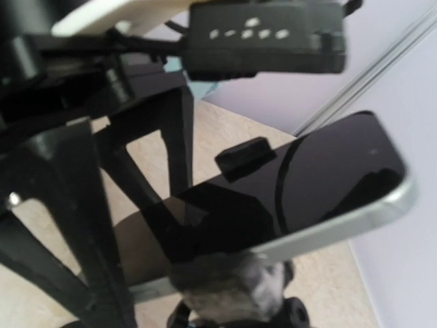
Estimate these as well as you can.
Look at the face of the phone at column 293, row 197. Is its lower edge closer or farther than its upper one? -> closer
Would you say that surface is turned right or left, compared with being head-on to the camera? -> left
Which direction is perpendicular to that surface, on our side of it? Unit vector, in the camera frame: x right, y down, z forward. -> [-0.50, -0.80, -0.33]
